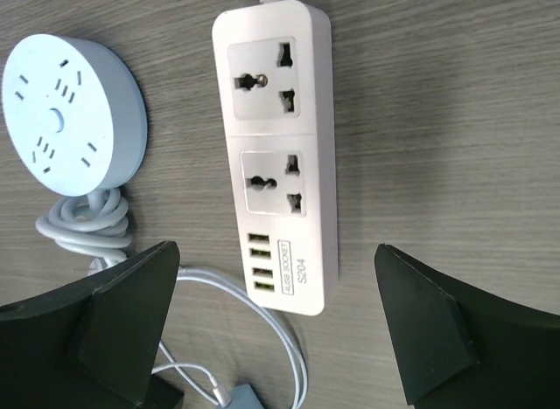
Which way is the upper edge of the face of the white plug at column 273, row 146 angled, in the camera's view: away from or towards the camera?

Towards the camera

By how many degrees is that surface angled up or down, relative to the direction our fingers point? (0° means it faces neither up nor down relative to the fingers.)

Up by 29 degrees

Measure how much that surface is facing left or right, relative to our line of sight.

Left by 24 degrees

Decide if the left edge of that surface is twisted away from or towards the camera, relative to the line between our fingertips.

Away from the camera

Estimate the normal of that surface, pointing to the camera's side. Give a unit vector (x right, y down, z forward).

[-0.38, 0.32, -0.87]

